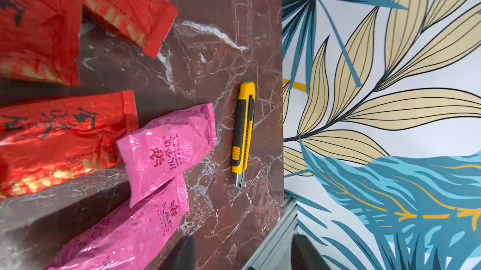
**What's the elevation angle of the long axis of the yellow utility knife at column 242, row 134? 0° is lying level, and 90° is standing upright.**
1 degree

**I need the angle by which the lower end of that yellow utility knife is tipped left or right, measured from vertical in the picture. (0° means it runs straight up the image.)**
6 degrees left

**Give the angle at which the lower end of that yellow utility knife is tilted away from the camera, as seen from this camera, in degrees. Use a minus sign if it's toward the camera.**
4

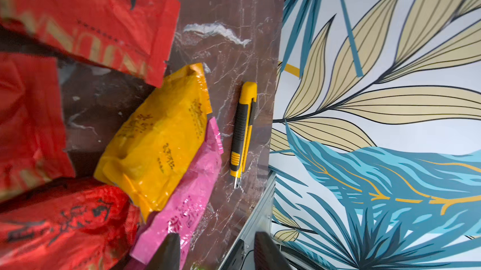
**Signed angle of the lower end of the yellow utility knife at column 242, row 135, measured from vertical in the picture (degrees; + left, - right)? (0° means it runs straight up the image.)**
9

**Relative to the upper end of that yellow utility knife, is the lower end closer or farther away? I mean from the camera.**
farther away

